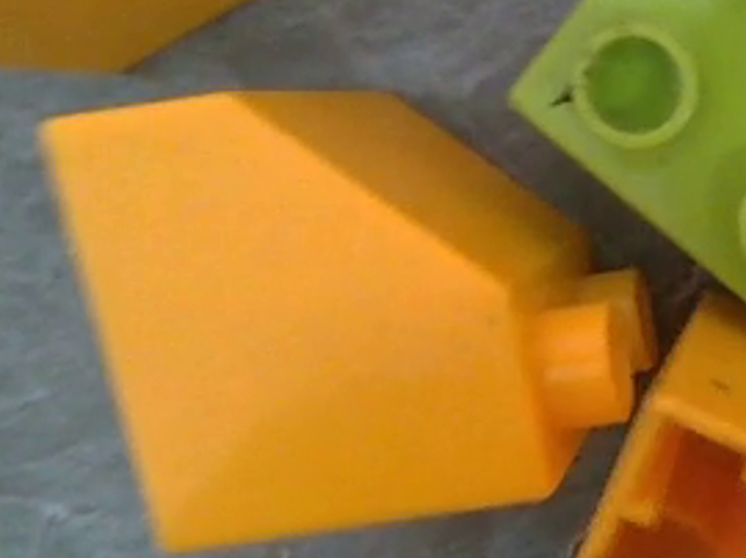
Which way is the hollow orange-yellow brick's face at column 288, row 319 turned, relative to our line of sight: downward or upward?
down
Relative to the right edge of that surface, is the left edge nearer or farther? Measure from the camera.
farther
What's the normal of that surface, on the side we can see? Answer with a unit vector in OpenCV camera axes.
(-0.35, 0.15, -0.93)
